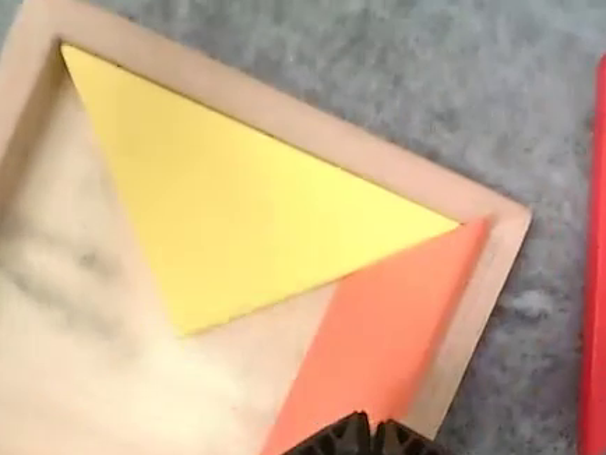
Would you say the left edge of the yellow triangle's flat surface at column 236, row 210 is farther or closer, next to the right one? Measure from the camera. farther
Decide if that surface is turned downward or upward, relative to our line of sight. upward
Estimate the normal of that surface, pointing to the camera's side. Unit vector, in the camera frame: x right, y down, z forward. (-0.13, -0.14, -0.98)
